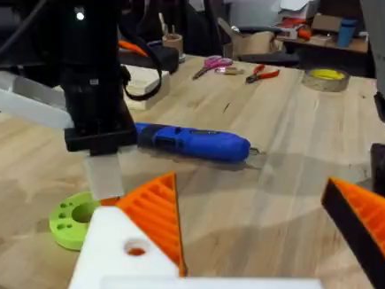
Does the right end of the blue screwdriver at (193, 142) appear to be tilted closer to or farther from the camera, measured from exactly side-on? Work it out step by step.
Ends: right (253, 152); left (134, 133)
Axis, left to right (right, down, forward): (0.94, 0.16, -0.29)
Result: Closer

